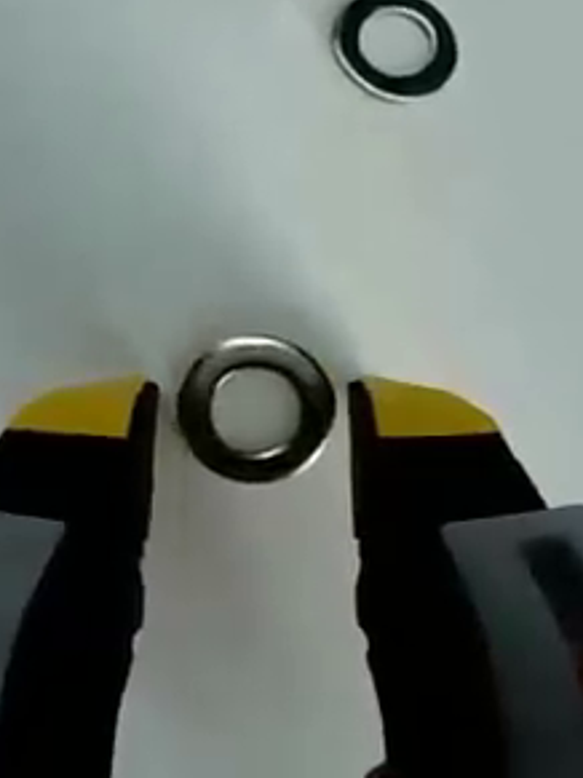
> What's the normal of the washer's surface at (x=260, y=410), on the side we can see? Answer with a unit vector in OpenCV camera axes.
[0.07, 0.09, -0.99]
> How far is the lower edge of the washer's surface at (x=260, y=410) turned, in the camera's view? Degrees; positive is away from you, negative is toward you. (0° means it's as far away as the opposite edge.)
7
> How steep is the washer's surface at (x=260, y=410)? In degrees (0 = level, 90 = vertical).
0°.
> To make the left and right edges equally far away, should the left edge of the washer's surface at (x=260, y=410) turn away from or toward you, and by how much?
Turn it away from me by 1°.
